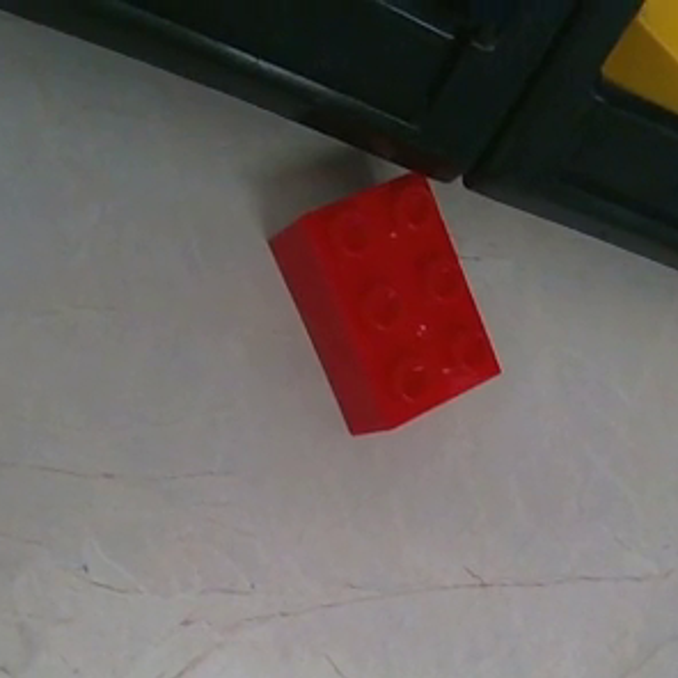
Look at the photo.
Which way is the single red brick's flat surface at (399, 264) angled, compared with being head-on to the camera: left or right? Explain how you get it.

Normal (right, down, forward): (0.40, -0.12, -0.91)
Result: Right

